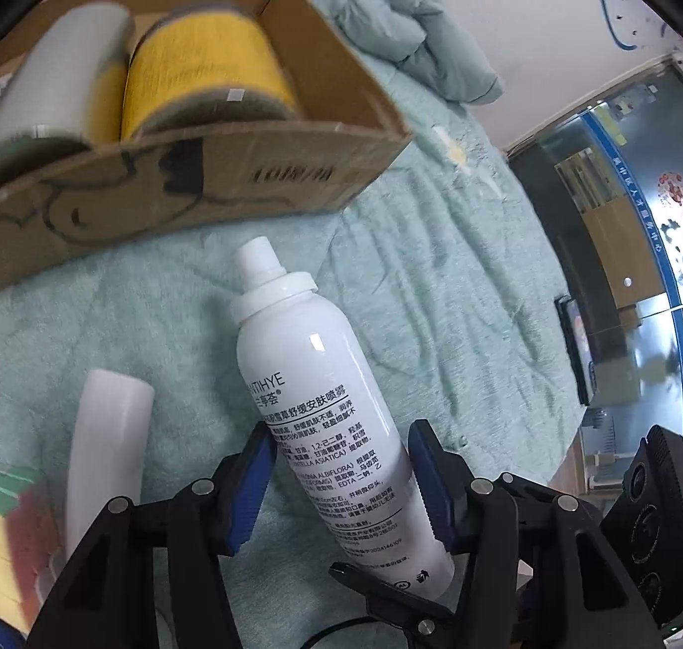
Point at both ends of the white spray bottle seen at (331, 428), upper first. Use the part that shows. (245, 243) and (428, 603)
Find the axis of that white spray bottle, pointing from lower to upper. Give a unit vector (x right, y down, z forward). x=-0.43, y=-0.90, z=0.03
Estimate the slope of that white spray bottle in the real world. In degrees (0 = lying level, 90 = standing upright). 2 deg
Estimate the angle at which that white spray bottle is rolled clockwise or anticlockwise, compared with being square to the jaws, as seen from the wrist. 26 deg anticlockwise
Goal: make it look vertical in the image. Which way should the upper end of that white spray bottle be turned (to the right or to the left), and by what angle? Turn it 27 deg right
